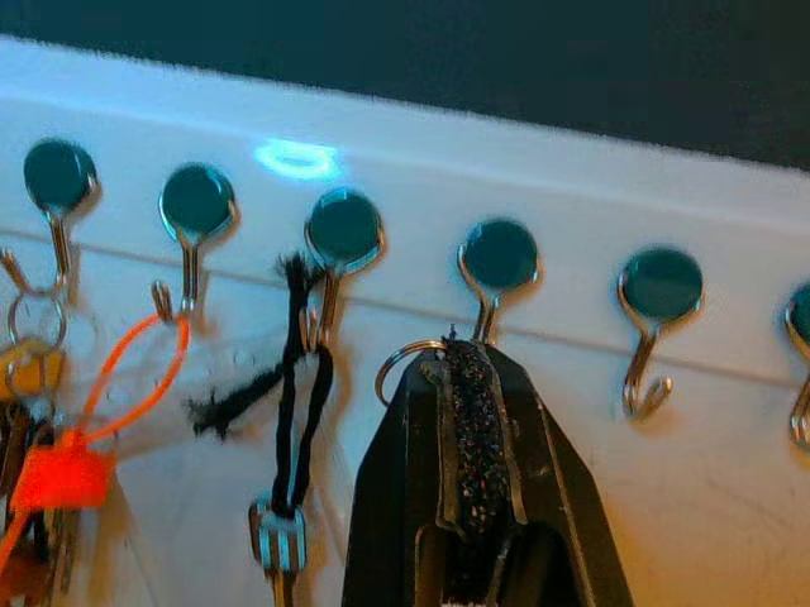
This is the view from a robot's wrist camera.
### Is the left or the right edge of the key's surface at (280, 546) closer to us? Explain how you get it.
Normal (right, down, forward): (-0.32, 0.03, -0.95)
Result: The right edge

